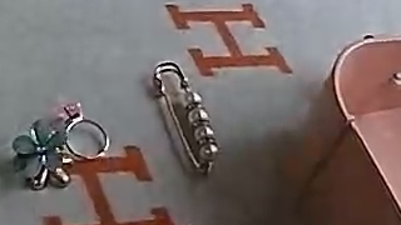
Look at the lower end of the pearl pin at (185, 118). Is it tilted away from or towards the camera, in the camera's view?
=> towards the camera
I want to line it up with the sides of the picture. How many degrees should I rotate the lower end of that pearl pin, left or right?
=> turn it 24° left
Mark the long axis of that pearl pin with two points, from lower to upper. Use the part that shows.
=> (209, 174) and (161, 62)
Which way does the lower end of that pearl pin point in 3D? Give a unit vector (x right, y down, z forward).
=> (0.34, 0.74, -0.58)
